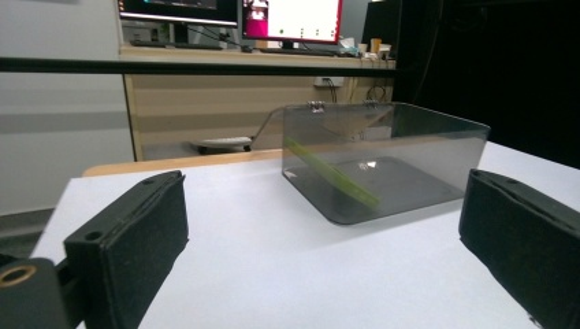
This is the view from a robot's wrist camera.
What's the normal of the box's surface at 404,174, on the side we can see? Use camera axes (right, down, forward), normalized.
x=0.40, y=0.37, z=-0.84

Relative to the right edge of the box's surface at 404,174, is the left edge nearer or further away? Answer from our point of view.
nearer

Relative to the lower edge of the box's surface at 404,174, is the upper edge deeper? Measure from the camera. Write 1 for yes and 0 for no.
0

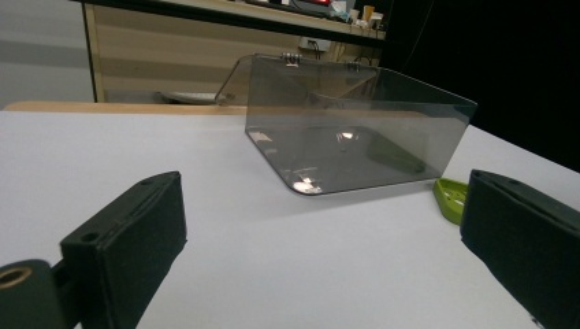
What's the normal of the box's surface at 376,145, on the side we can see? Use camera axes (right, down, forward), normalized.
x=0.42, y=0.51, z=-0.75

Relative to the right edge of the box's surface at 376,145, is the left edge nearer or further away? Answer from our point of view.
nearer

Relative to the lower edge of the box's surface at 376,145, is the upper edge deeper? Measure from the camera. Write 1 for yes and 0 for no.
0

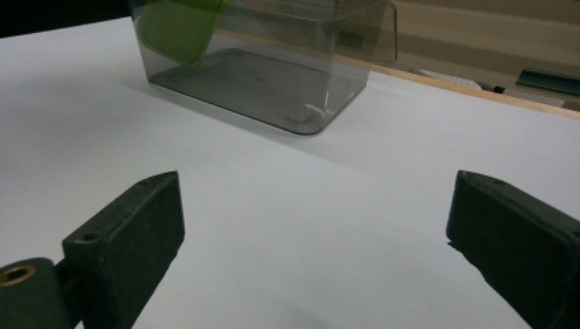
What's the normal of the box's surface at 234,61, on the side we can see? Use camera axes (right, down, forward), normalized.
x=-0.50, y=0.51, z=-0.70

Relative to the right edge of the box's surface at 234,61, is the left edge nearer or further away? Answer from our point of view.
further away

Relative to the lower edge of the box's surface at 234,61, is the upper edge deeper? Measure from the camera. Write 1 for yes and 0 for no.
0

